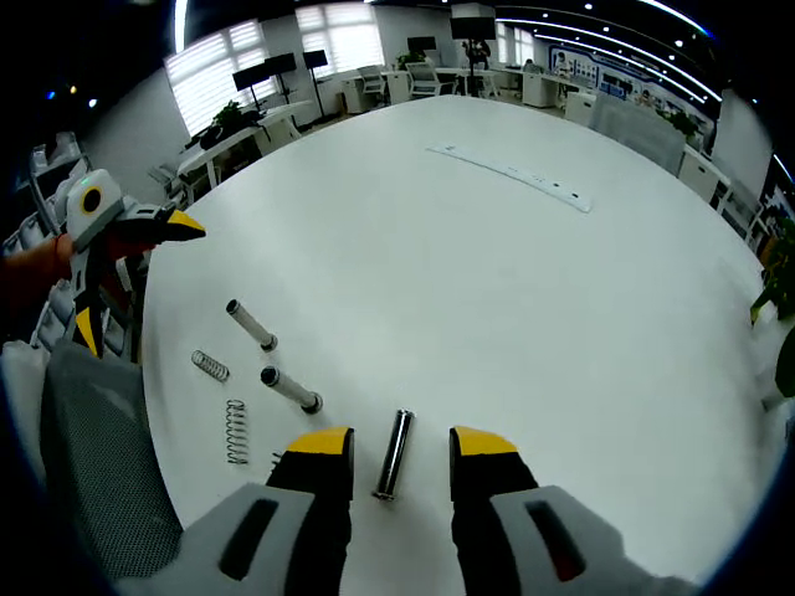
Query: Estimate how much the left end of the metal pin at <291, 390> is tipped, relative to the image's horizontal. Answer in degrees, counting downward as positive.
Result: -33
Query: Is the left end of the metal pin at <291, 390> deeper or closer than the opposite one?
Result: Closer
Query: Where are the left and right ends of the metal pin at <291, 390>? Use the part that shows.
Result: <262, 370> and <321, 408>
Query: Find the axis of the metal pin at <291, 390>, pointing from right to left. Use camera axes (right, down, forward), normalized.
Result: [-0.15, -0.60, -0.79]
